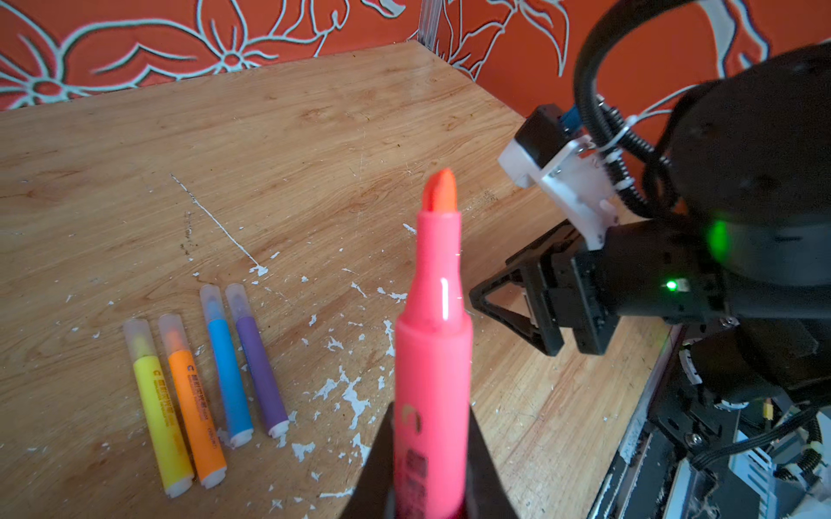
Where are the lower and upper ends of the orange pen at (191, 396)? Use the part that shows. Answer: (216, 485) and (168, 313)
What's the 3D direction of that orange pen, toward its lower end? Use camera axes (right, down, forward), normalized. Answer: (0.57, 0.72, -0.39)
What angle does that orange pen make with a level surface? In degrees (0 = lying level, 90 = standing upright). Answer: 1 deg
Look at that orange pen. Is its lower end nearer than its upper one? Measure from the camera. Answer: yes
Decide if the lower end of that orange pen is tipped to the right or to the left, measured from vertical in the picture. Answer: right
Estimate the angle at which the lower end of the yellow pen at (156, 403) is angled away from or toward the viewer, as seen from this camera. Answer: toward by 26 deg
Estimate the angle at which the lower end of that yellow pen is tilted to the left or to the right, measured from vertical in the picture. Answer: right by 16 deg
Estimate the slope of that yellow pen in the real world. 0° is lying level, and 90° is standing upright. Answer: 1 deg
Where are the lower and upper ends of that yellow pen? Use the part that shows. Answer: (182, 493) and (132, 319)
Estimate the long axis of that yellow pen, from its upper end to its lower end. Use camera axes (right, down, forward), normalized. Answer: (0.61, 0.70, -0.37)
